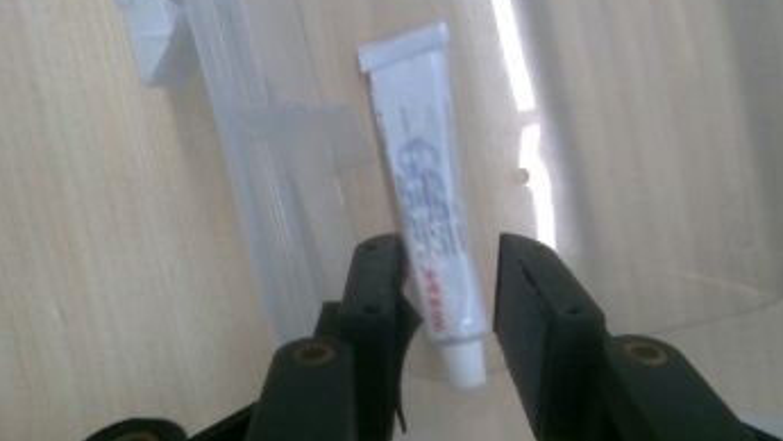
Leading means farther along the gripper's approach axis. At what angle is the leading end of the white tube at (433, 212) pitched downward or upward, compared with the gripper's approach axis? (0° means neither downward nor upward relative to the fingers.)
Up by 73 degrees
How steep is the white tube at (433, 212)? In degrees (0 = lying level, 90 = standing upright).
3 degrees
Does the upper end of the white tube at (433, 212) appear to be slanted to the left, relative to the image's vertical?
Yep
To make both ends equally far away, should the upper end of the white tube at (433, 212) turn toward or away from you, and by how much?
Turn it toward me by 2 degrees
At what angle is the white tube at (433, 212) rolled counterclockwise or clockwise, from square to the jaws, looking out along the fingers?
CCW by 12 degrees
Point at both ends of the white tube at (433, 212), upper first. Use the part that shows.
(398, 32) and (466, 387)
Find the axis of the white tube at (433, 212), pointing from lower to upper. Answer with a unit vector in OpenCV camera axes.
(-0.19, -0.98, 0.03)
